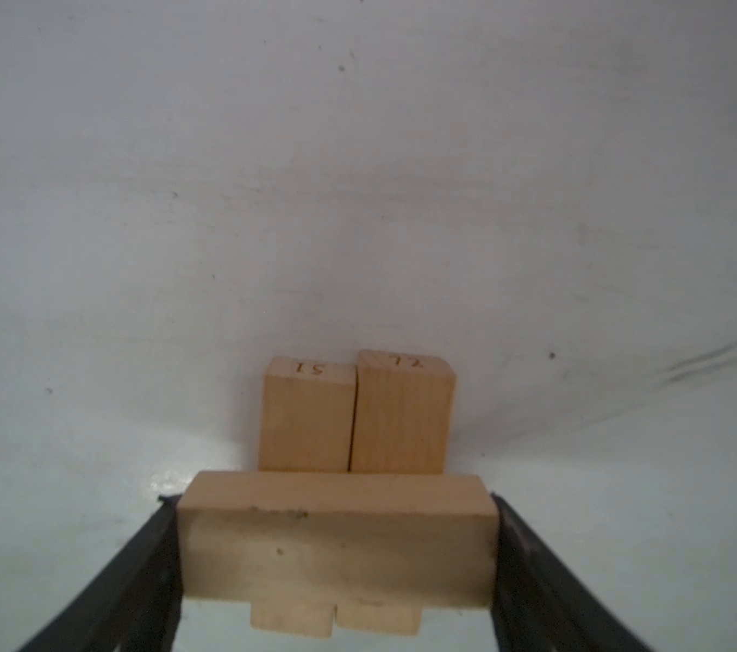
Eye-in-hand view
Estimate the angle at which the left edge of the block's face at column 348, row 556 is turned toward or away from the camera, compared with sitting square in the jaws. 4 degrees away
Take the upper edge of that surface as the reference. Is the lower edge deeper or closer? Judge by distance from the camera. deeper
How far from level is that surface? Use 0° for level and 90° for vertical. 1 degree
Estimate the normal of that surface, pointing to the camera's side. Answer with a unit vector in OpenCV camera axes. (0.04, 0.21, -0.98)
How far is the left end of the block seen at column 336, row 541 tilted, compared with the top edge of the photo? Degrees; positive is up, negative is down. 1
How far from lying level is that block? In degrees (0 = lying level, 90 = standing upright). 0 degrees
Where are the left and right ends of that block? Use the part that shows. column 171, row 538 and column 503, row 544
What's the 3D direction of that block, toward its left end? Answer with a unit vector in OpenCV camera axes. (-1.00, 0.02, -0.04)
